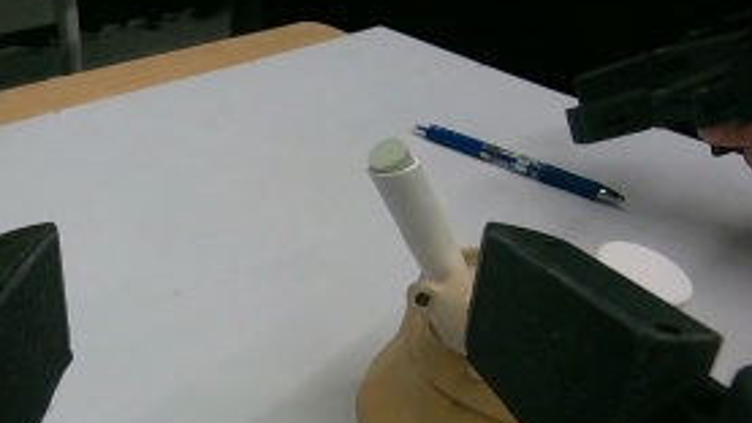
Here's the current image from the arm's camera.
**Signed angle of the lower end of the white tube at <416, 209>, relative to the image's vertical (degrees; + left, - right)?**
-28

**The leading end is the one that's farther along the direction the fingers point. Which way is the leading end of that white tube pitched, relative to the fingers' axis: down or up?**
Down.

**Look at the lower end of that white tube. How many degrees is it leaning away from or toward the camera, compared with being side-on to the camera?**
41° away.

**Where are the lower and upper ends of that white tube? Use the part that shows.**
<451, 277> and <380, 142>

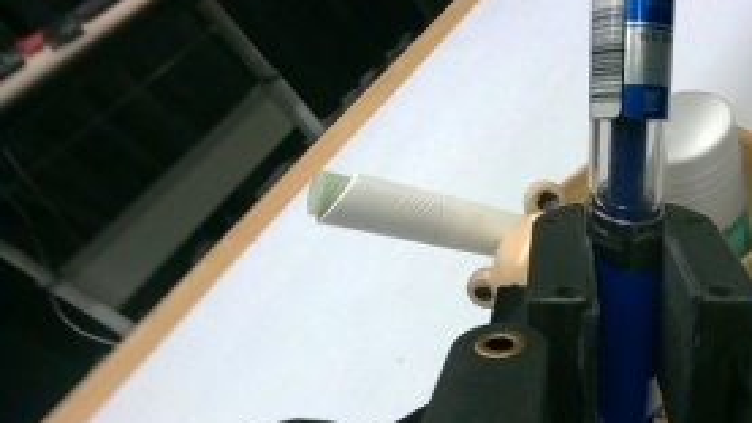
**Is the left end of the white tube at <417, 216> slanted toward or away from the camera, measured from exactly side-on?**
Toward.

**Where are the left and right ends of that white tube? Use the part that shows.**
<310, 191> and <516, 239>

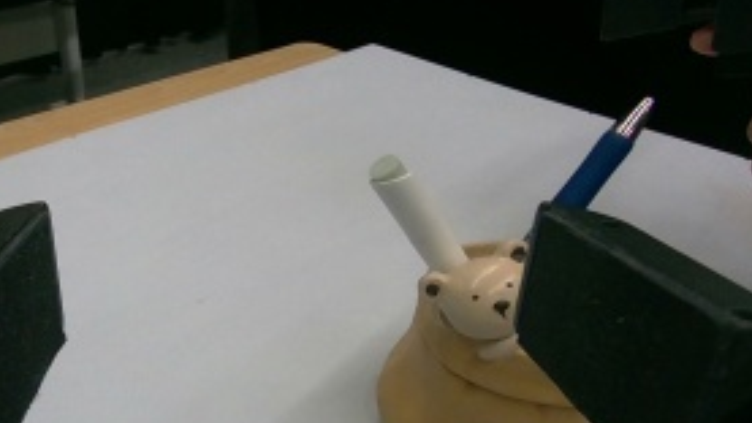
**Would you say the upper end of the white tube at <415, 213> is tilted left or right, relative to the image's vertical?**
Left.

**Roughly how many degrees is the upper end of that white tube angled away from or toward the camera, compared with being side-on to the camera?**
37° toward.

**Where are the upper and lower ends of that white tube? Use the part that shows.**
<378, 159> and <453, 268>

